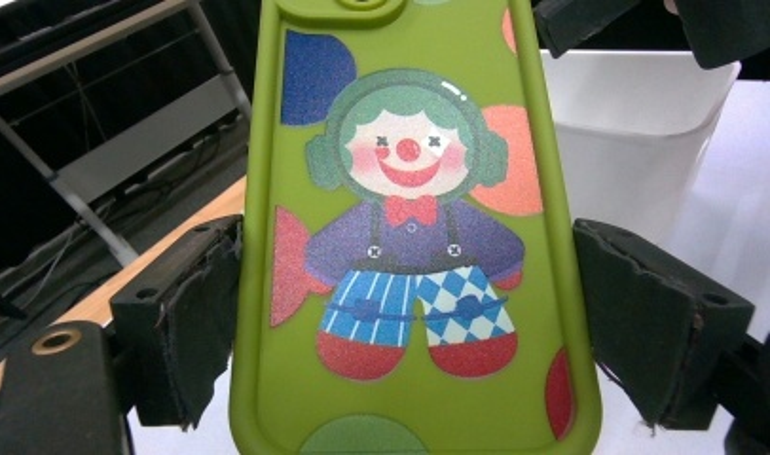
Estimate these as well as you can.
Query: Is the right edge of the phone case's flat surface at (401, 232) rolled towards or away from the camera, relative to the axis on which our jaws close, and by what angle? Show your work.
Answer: Normal (right, down, forward): (0.06, -0.30, -0.95)
Line between the fingertips: (1.00, 0.00, 0.04)
Result: away from the camera by 1 degree
